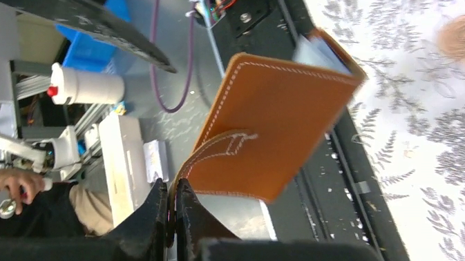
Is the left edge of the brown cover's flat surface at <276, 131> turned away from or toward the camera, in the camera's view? toward the camera
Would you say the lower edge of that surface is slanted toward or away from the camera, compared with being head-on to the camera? away from the camera
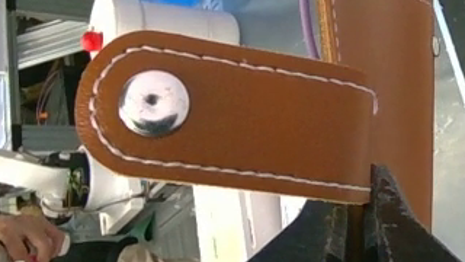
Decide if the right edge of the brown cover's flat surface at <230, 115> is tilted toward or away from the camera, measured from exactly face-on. away from the camera
